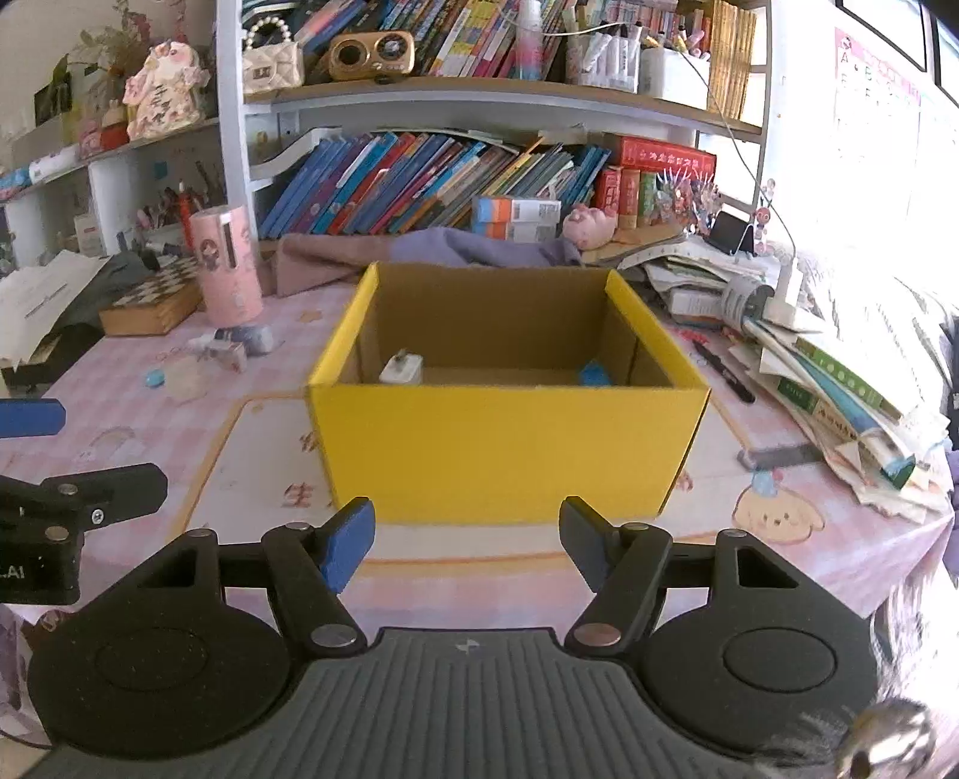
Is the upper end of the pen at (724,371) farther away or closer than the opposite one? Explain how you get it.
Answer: Ends: upper (694,341); lower (752,403)
Axis, lower to upper (right, down, forward): (-0.12, -0.56, 0.82)
Result: Farther away
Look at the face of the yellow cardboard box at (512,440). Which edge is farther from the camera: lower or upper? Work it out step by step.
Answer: Normal (right, down, forward): (0.05, 0.57, -0.82)
Result: Lower
